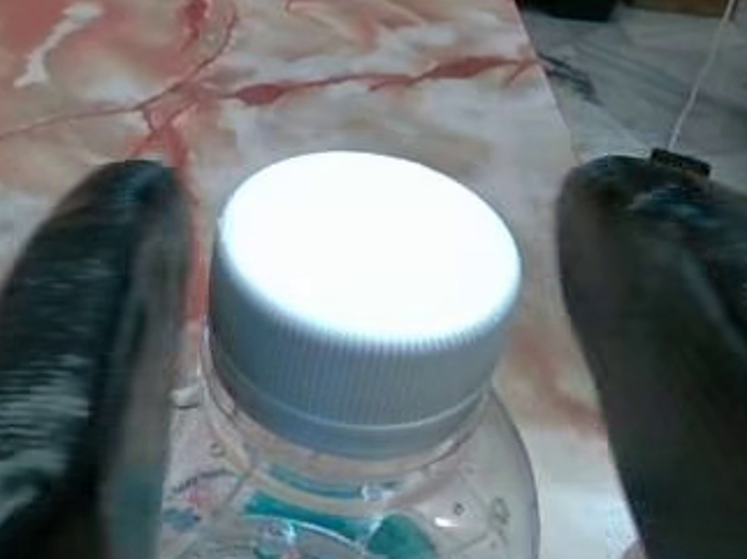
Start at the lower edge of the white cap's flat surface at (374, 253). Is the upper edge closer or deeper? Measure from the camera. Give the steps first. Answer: Normal (right, down, forward): (0.18, -0.70, -0.69)
Result: deeper
